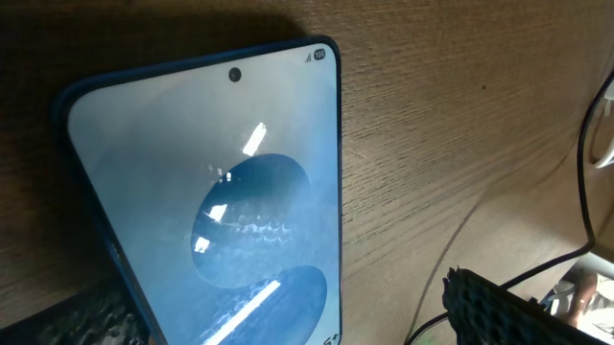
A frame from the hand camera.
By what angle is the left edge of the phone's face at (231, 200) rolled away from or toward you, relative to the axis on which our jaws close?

38° toward

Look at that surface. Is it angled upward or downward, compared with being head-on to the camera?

Down

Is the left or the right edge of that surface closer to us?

Left

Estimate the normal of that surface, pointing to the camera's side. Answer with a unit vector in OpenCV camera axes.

(0.61, 0.34, -0.71)

